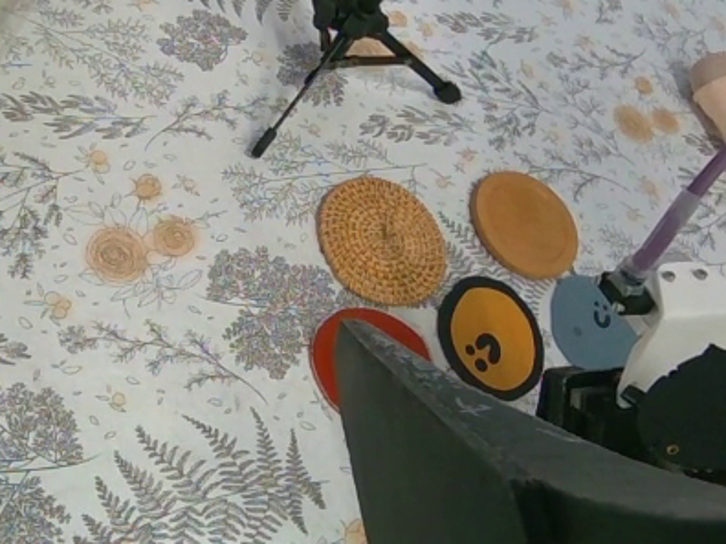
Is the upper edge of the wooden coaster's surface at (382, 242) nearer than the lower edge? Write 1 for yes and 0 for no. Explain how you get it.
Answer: Normal (right, down, forward): [0.46, -0.42, -0.78]
Result: 0
